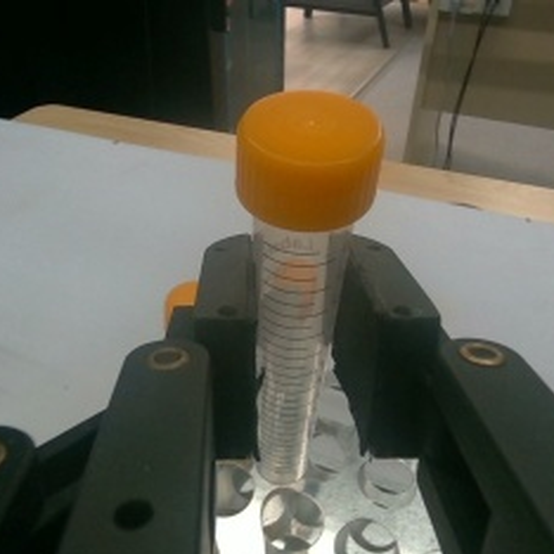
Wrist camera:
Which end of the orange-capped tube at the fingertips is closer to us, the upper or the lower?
The upper end

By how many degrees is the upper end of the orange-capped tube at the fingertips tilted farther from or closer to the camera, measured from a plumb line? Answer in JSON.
{"direction": "closer", "degrees": 8}

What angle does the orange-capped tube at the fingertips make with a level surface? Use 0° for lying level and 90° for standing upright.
81 deg

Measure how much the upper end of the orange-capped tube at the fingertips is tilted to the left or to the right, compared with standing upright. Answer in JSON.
{"direction": "right", "degrees": 2}

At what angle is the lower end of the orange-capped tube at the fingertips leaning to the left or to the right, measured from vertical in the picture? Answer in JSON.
{"direction": "left", "degrees": 6}

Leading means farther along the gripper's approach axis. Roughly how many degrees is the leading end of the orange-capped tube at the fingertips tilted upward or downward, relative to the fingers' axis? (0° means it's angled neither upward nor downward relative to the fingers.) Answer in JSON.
{"direction": "down", "degrees": 59}

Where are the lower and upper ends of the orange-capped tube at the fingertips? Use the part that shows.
column 277, row 484 and column 319, row 92

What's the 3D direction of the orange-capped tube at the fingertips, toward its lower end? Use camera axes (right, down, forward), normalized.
[-0.04, 0.68, 0.73]

